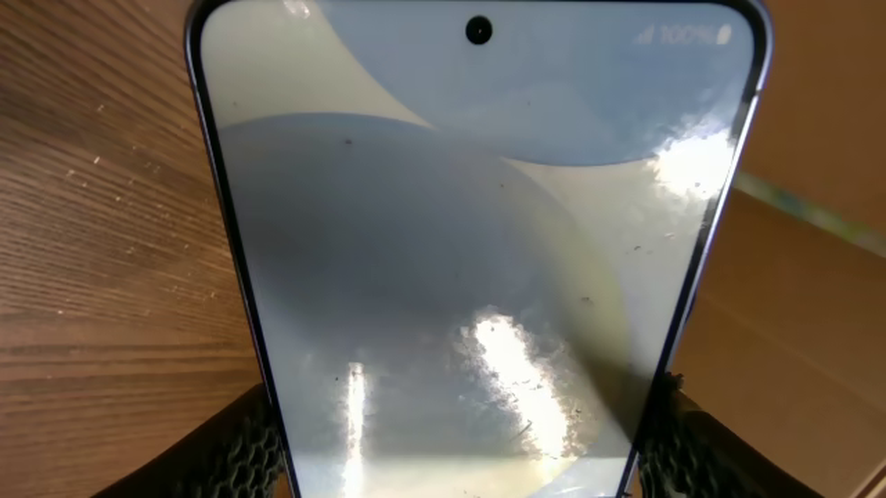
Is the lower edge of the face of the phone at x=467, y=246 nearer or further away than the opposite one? further away
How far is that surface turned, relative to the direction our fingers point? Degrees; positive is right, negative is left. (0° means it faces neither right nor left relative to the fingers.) -1
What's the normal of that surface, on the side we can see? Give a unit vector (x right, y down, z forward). [-0.03, 0.44, -0.90]
